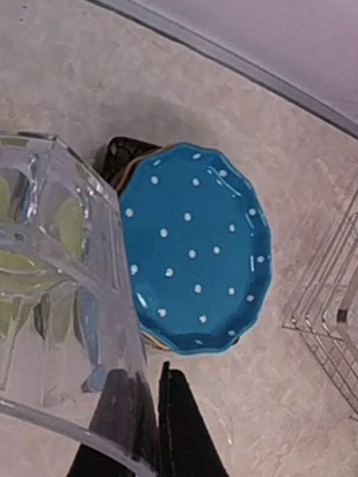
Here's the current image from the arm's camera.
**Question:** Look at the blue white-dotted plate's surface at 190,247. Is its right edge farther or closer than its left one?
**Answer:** farther

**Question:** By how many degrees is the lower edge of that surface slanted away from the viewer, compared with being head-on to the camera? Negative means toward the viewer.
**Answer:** -8

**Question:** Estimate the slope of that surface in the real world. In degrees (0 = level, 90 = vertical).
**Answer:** 3 degrees

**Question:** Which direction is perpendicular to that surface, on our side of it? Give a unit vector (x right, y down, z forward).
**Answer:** [0.64, -0.11, -0.76]

